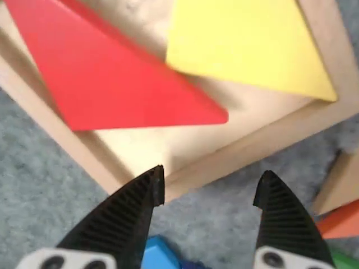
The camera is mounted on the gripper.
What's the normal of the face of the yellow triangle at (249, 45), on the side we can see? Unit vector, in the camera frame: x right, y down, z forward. (-0.04, 0.46, -0.89)
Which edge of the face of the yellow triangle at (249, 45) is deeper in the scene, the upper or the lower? Lower
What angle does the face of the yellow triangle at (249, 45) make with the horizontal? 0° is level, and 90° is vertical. 3 degrees
